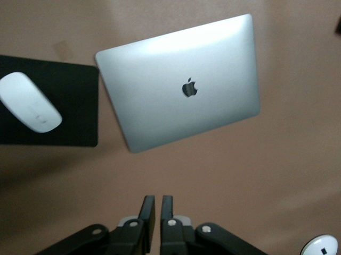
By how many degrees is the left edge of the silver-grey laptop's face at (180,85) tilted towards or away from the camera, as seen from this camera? towards by 14°
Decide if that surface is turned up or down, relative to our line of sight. down
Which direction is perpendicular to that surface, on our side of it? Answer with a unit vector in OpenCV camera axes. x=0.20, y=0.33, z=-0.92
